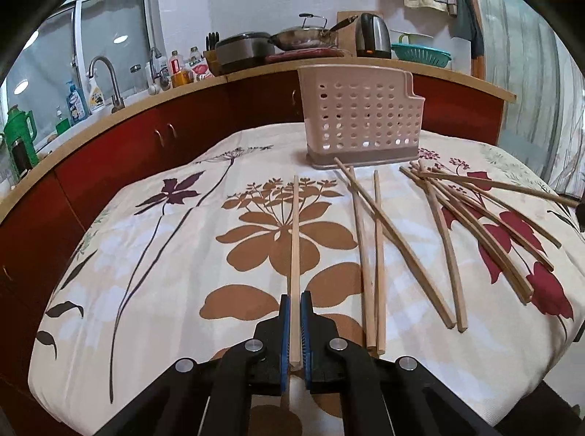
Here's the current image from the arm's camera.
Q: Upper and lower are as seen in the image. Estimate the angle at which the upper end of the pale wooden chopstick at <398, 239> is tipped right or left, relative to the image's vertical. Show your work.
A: Ends: upper <334, 158>; lower <451, 328>
Result: 35 degrees left
